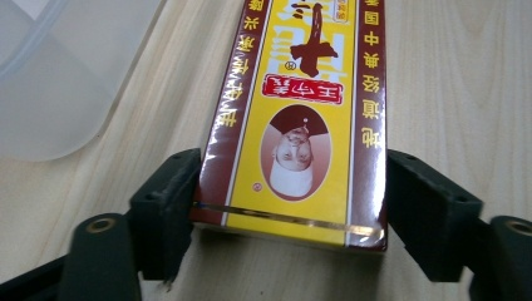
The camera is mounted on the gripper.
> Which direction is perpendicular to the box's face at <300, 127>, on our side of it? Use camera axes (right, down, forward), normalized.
(-0.04, -0.33, -0.94)
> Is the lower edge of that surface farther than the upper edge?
no
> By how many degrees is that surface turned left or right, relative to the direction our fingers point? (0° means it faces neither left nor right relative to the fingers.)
3 degrees left
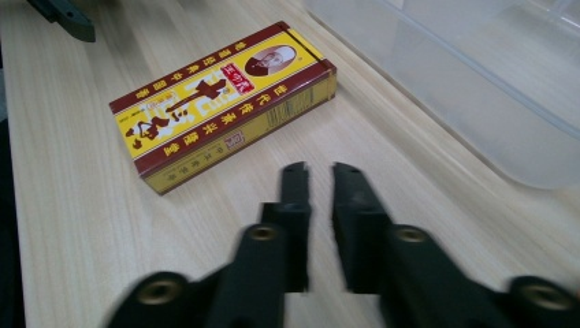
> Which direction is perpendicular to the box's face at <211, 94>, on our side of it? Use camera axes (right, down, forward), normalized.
(-0.07, -0.48, -0.88)
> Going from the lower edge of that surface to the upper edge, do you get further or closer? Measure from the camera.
further
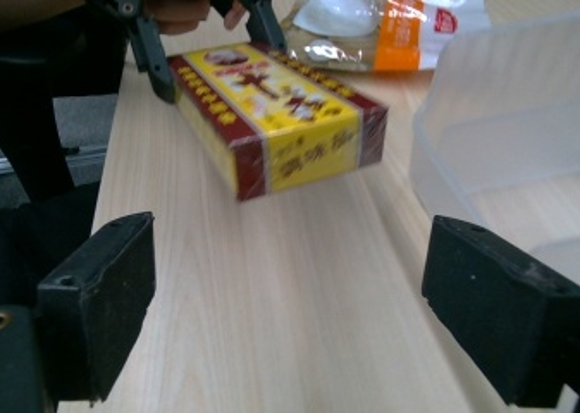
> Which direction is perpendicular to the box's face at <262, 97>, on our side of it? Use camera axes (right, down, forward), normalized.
(-0.01, -0.75, -0.66)
